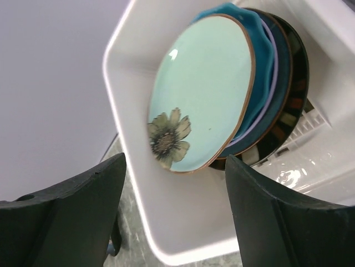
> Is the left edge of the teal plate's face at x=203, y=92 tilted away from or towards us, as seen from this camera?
Away from us
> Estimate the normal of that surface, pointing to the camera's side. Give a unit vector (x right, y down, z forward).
[-0.77, -0.04, -0.64]
